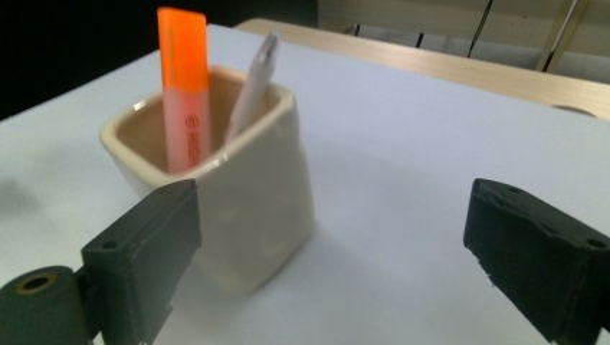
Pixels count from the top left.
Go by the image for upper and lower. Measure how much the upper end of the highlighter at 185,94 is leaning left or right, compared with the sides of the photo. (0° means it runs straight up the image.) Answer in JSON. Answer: {"direction": "left", "degrees": 3}
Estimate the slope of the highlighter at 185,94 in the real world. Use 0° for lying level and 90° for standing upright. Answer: 57 deg
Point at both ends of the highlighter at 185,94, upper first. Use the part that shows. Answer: 181,9 and 190,171
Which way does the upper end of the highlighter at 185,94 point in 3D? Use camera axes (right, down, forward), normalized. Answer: (0.03, -0.97, -0.23)
